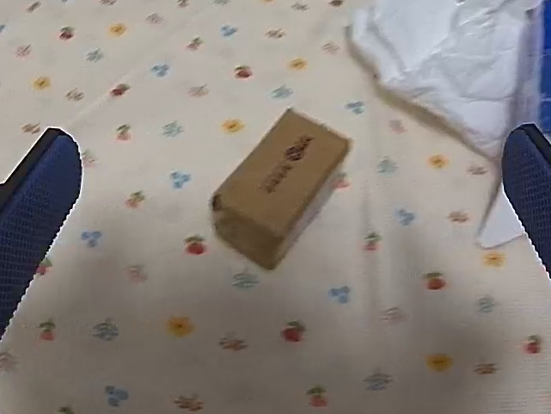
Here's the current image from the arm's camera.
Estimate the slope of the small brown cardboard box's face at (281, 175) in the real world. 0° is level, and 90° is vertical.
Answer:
2°
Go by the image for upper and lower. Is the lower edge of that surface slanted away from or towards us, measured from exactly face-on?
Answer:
towards us
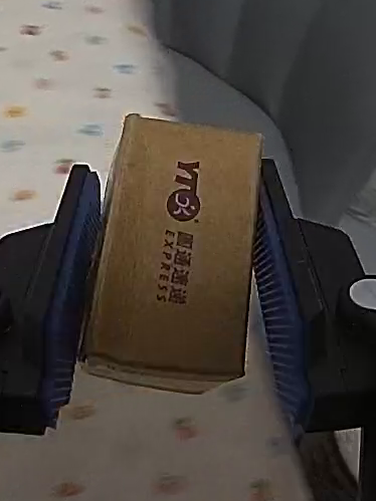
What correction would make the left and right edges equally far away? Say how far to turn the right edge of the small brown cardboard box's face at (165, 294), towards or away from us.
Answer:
turn it 5° towards us
